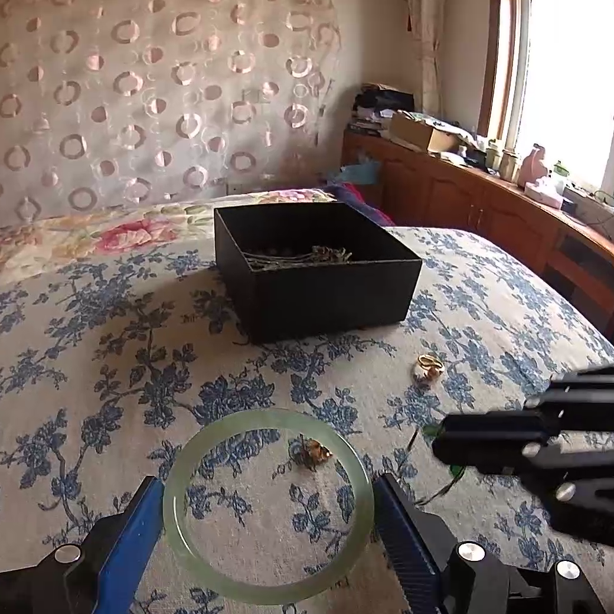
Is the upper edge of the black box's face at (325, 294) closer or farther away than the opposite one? Closer.
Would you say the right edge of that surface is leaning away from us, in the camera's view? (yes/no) Yes.
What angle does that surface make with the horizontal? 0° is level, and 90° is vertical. 90 deg.
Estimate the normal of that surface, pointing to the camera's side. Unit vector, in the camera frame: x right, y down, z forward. (0.37, 0.55, -0.75)
